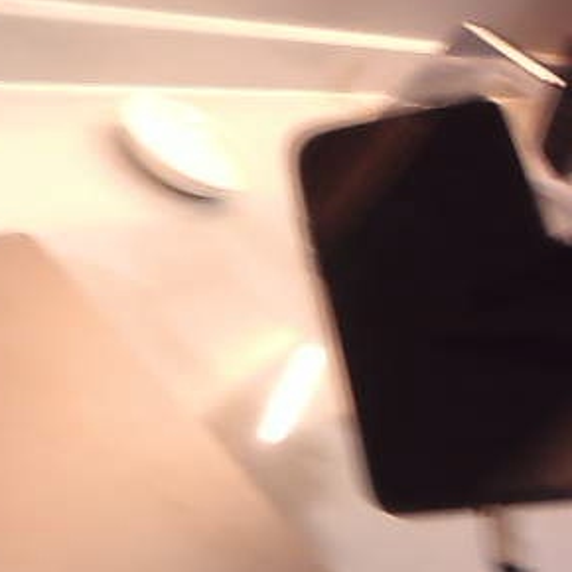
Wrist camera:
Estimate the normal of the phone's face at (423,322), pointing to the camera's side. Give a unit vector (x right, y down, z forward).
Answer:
[-0.16, -0.23, -0.96]
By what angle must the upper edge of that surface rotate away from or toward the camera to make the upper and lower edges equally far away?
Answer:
turn it 11 degrees toward the camera
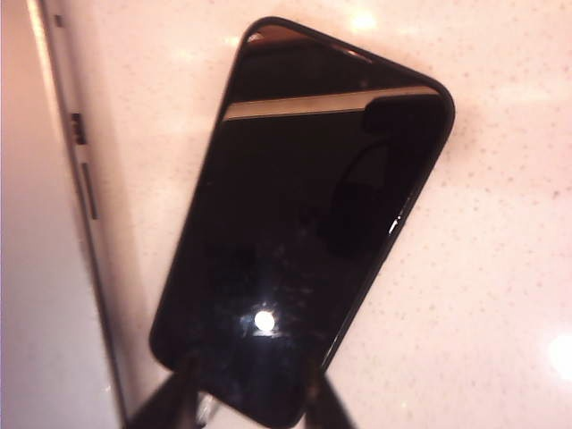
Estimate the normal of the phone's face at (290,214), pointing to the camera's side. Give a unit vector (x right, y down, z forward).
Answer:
[-0.32, 0.23, -0.92]
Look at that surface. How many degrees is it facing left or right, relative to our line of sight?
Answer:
18 degrees left
